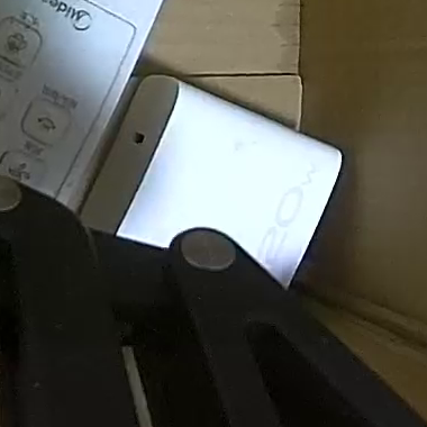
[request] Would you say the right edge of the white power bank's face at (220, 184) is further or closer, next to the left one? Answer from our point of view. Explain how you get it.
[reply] Normal (right, down, forward): (0.47, 0.21, -0.86)
Result: Further
